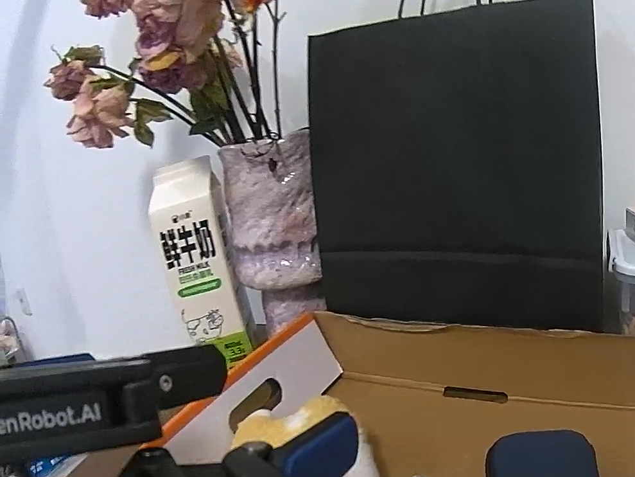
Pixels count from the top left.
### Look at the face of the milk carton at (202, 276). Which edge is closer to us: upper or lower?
The upper edge.

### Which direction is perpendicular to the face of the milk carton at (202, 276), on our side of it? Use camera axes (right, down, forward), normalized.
[0.03, 0.21, -0.98]

